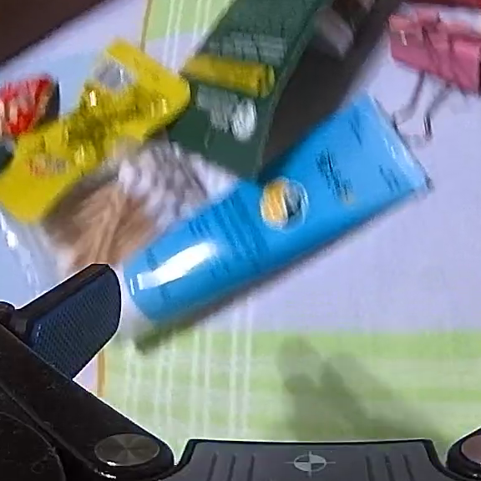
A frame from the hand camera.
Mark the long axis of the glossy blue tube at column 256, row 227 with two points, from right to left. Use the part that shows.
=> column 397, row 131 and column 114, row 320
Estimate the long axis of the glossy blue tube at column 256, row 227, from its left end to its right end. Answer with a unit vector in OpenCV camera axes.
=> (0.83, -0.56, -0.08)
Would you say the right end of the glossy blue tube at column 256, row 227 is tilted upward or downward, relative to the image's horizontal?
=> upward
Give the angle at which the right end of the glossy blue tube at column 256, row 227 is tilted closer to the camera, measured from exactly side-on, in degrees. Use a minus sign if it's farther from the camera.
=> 3
